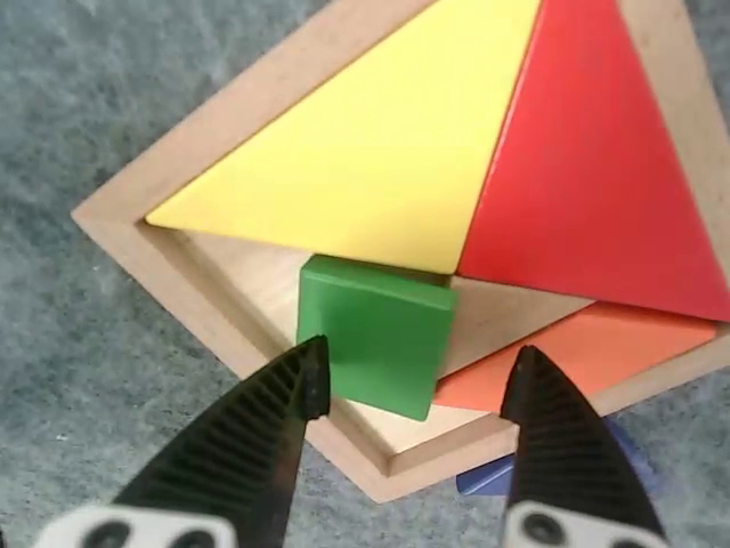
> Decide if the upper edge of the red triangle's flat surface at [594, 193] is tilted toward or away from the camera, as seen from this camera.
toward the camera
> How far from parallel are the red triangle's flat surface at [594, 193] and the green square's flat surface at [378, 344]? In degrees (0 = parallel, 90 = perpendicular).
7 degrees
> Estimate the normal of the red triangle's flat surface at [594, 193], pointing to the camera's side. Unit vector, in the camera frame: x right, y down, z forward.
x=-0.08, y=0.51, z=-0.85
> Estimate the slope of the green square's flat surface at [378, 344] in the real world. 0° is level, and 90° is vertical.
9 degrees
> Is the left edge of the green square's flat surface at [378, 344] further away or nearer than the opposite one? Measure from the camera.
further away
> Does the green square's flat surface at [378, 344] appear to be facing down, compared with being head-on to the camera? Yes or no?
yes
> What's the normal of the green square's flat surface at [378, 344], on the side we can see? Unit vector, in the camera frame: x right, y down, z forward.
x=-0.20, y=0.51, z=-0.84
